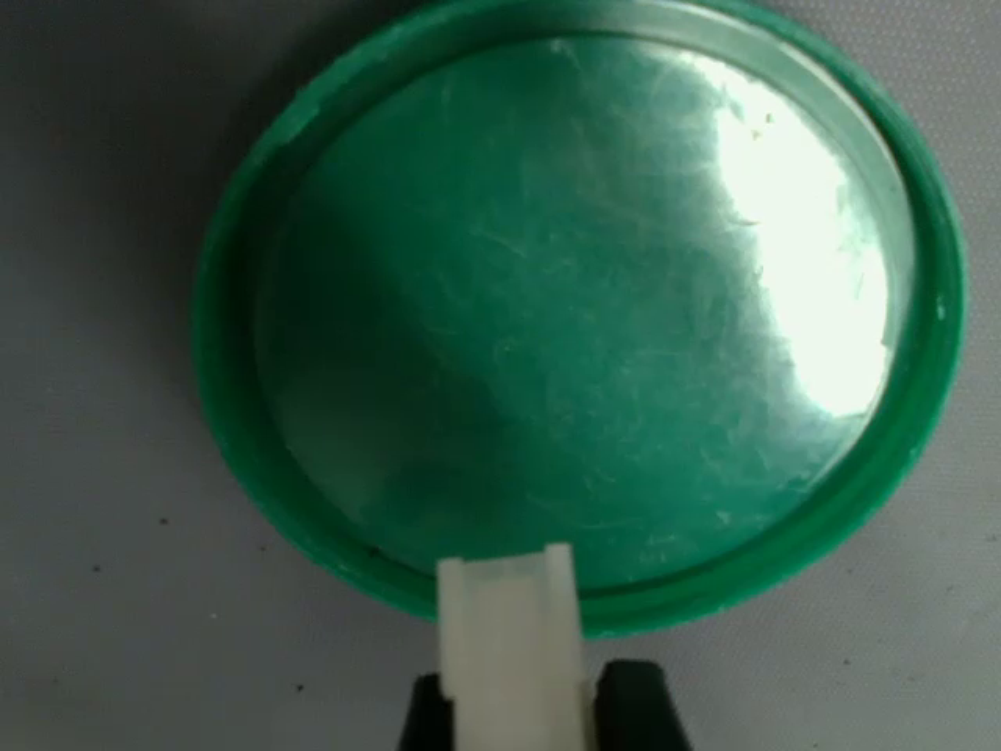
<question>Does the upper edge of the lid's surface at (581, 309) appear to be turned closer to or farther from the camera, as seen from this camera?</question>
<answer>Closer to the camera</answer>
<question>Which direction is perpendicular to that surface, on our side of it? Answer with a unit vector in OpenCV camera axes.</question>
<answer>x=0.01, y=0.50, z=-0.87</answer>
